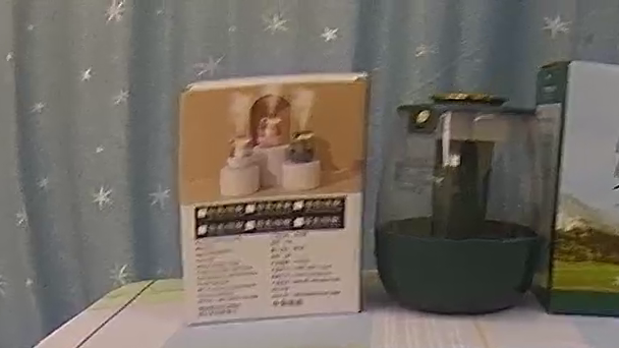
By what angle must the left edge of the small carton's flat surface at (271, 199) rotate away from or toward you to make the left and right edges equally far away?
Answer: turn it 5 degrees toward me
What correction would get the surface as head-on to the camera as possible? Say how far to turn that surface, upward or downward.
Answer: turn it 5 degrees up
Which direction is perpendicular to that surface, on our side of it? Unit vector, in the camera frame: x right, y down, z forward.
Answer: (-0.05, 0.06, -1.00)
